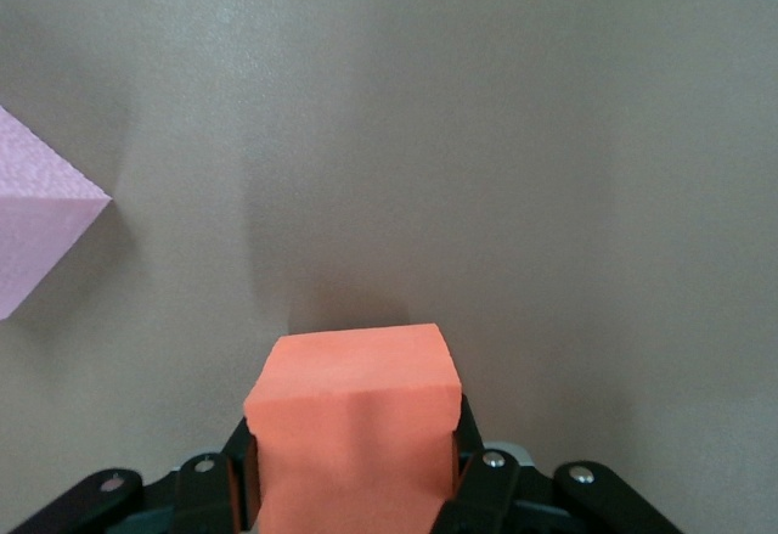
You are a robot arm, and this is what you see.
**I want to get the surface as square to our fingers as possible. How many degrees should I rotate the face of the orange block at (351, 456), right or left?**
Turn it 3° left

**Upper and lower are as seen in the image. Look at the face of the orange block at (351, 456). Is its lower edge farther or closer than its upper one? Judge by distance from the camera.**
Farther

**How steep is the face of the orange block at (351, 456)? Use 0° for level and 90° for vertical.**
1°

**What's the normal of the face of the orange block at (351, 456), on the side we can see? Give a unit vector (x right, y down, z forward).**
x=0.06, y=0.15, z=-0.99

